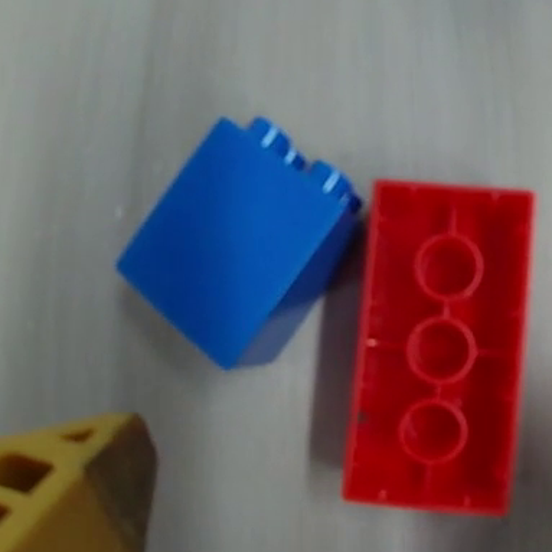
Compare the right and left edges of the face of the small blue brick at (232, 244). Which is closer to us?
the right edge

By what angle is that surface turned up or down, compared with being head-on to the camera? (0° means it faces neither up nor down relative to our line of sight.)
7° up

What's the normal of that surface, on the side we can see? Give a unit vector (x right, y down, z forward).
x=-0.27, y=-0.06, z=-0.96

